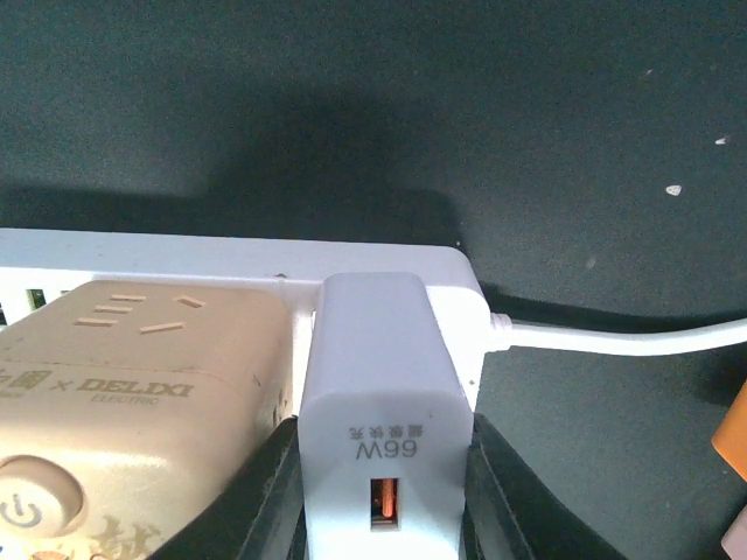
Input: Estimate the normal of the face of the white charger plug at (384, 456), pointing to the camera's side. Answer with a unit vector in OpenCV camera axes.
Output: x=0.09, y=0.31, z=-0.95
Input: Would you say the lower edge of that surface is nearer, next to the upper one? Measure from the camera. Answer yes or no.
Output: no
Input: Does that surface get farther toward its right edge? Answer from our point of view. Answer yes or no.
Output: yes
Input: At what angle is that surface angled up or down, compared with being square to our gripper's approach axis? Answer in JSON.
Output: {"direction": "up", "degrees": 8}
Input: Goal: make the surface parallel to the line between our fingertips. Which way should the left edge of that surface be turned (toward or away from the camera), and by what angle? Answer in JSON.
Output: {"turn": "away", "degrees": 6}
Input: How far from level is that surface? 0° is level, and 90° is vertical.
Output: 7°
